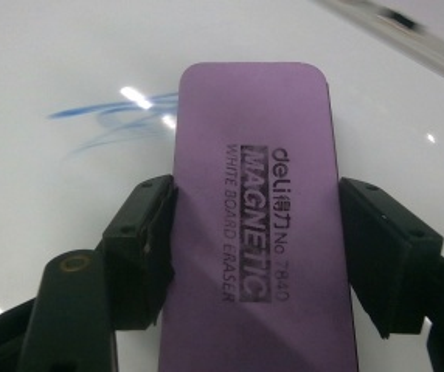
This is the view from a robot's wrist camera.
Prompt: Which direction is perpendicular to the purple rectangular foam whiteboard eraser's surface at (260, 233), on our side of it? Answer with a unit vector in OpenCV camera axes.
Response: [-0.03, -0.30, -0.95]

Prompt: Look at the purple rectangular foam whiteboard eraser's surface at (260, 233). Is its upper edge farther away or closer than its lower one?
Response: farther away

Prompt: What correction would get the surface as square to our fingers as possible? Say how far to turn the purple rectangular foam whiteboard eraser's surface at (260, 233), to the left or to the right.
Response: turn it right by 3 degrees

